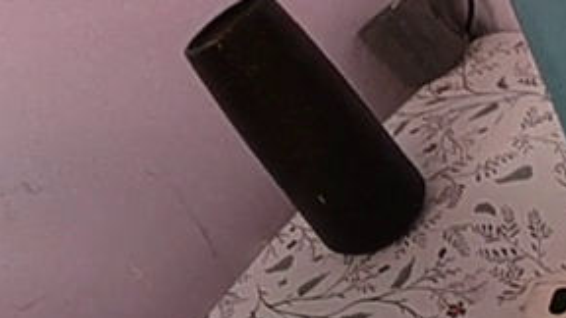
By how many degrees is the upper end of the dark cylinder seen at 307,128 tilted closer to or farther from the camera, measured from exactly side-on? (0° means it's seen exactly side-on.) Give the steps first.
Ends: upper 217,16; lower 395,241
Axis, lower to upper (right, down, forward): x=-0.60, y=-0.73, z=-0.34
Result: 20° closer.

